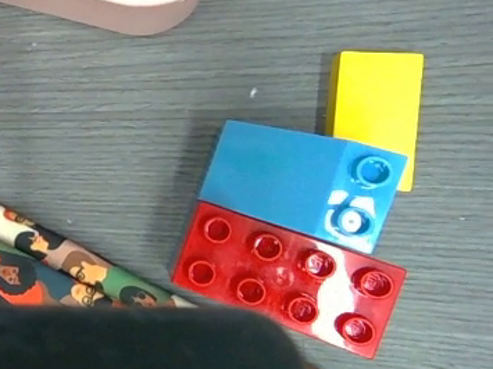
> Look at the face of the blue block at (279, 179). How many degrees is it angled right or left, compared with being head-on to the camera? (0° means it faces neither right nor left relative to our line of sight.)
31° left
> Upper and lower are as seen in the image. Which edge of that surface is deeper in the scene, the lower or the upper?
upper
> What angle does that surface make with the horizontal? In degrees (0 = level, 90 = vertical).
43°
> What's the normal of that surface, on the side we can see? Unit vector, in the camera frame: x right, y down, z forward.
[-0.54, -0.24, -0.81]
